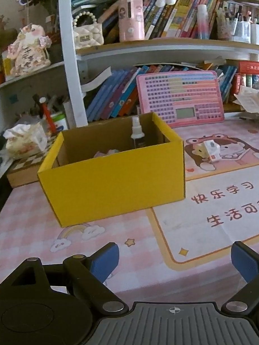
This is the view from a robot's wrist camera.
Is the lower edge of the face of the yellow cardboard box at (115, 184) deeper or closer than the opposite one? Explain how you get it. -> Normal (right, down, forward): (0.13, 0.48, -0.87)
Result: Deeper
